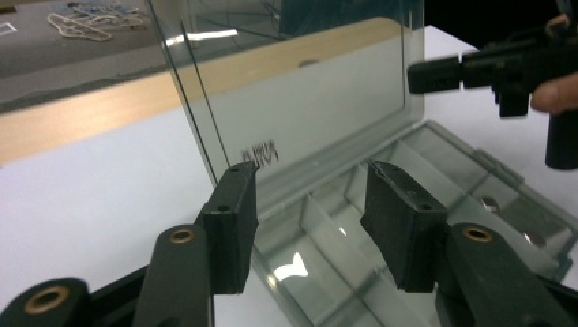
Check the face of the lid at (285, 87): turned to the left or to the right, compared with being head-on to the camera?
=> To the right
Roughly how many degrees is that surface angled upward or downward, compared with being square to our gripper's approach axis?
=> Upward by 5°
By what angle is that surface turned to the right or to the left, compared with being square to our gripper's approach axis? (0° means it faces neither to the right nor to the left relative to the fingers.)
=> To the right by 32°
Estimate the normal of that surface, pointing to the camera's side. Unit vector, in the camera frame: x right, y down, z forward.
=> [0.53, 0.18, -0.83]
